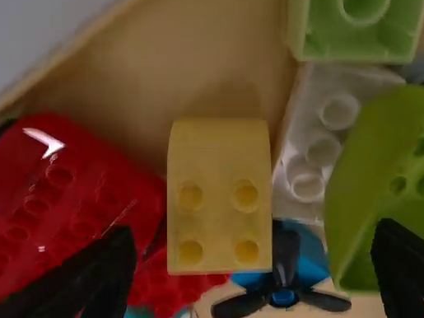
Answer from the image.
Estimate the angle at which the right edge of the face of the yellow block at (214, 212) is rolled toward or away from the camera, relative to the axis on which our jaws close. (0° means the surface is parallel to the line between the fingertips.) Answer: 6° away from the camera
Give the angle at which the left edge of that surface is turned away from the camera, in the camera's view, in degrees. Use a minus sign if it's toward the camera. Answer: 1
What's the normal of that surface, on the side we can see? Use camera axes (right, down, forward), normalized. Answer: [-0.03, -0.04, -1.00]
